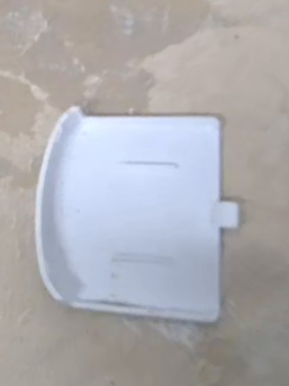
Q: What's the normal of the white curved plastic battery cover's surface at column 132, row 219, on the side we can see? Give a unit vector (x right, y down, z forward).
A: (-0.01, -0.33, -0.94)
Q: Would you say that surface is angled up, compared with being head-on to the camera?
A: Yes
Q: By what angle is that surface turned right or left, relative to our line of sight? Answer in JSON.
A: {"direction": "left", "degrees": 2}
